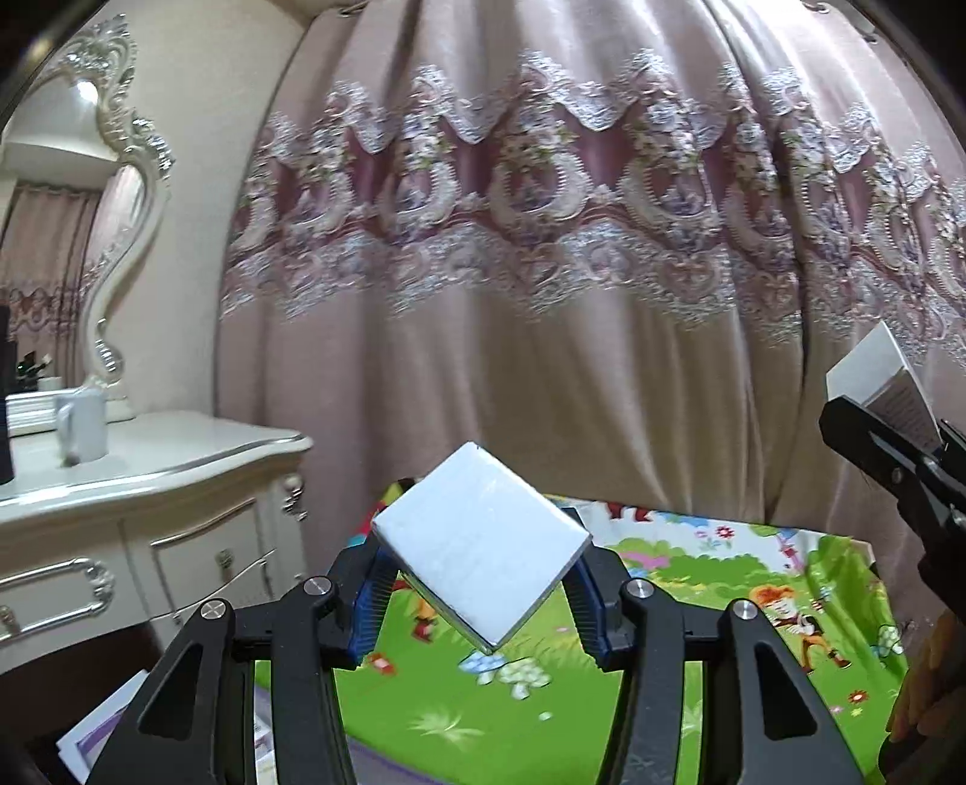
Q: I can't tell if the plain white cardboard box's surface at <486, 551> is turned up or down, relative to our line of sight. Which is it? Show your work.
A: Normal (right, down, forward): (0.01, -0.64, -0.77)
Result: up
